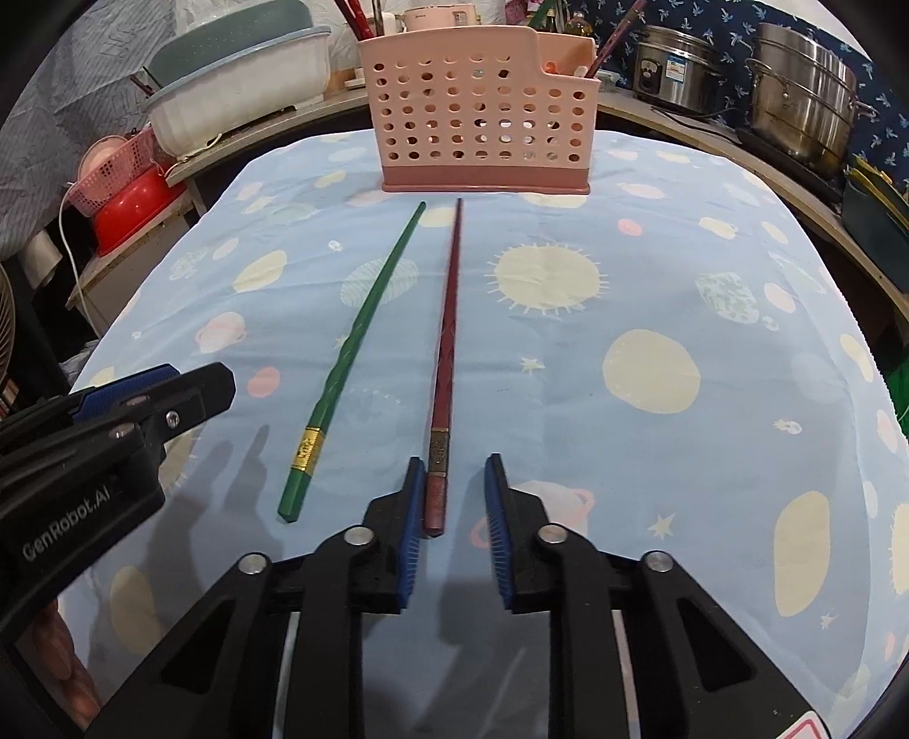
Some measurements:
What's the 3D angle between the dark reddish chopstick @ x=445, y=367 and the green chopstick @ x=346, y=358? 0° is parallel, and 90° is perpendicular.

6 degrees

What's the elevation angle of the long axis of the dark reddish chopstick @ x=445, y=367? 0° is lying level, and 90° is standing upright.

1 degree

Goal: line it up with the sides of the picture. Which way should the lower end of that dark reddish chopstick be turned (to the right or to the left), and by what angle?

Turn it right by 5 degrees

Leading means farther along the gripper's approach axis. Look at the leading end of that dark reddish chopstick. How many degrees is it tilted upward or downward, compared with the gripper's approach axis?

Up by 39 degrees

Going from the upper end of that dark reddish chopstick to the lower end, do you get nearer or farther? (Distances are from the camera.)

Nearer

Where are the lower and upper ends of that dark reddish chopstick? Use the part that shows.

x=432, y=536 and x=459, y=198

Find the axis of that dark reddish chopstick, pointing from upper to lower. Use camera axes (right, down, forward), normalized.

[-0.05, 0.79, -0.62]

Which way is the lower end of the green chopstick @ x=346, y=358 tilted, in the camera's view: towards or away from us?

Towards

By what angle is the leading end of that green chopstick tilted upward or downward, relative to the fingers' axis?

Up by 39 degrees

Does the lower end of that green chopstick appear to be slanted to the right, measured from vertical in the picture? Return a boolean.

False

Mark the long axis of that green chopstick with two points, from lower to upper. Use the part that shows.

x=285, y=521 and x=424, y=202

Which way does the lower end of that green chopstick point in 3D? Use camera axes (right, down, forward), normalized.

[-0.16, 0.78, -0.61]

